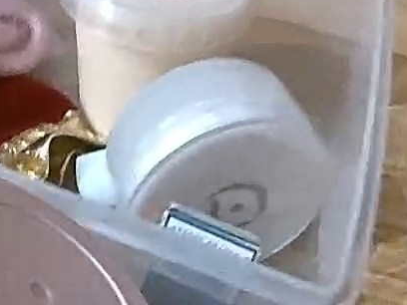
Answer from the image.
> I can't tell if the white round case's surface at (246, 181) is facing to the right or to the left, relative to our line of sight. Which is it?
to the right
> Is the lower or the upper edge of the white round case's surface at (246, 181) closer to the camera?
the upper edge
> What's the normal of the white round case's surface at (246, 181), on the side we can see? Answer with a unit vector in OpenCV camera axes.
[0.27, 0.59, -0.76]
